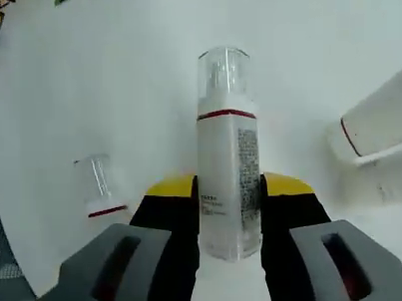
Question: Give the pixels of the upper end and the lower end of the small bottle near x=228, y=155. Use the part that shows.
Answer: x=224, y=47 and x=233, y=260

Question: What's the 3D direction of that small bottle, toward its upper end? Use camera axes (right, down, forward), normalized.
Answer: x=-0.02, y=-1.00, z=0.01

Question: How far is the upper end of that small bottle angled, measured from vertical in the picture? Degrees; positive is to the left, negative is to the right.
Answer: 2

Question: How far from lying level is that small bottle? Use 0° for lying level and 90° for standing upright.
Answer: 8°

